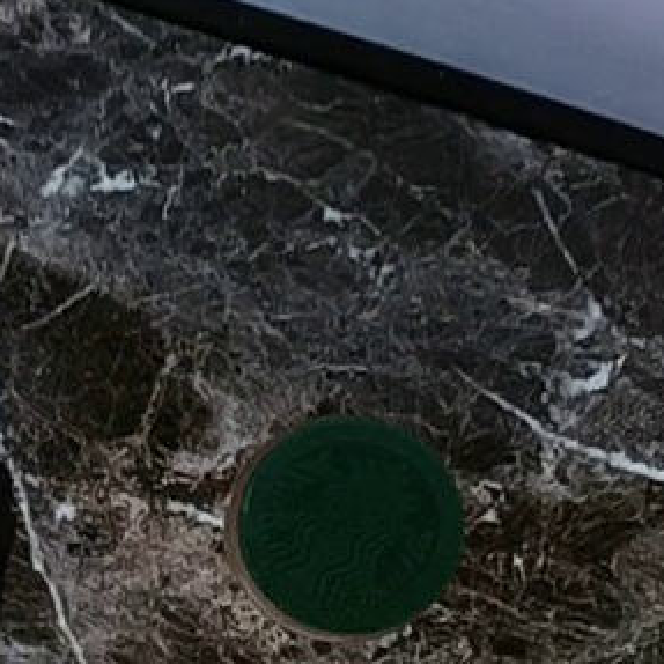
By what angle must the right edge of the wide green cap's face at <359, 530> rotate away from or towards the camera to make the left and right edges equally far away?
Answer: turn it towards the camera by 2 deg
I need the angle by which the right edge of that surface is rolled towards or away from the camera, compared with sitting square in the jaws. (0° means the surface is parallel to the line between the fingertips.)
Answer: away by 2 deg
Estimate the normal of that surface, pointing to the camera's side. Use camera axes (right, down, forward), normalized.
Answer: x=0.01, y=-0.27, z=-0.96
